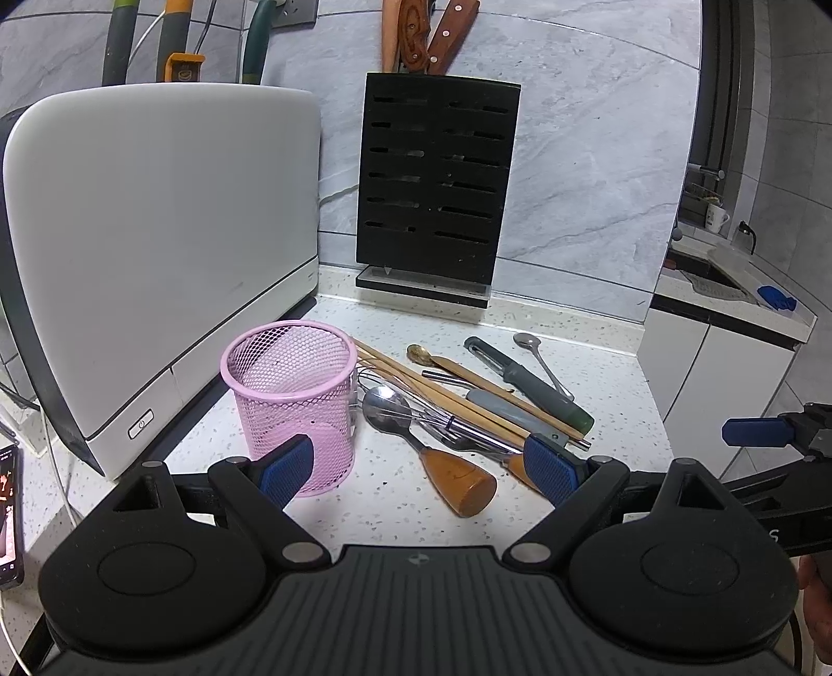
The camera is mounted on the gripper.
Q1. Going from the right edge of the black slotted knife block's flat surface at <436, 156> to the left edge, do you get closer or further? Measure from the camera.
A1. further

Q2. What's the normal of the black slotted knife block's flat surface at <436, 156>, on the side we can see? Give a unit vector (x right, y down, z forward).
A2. [-0.21, 0.48, -0.85]

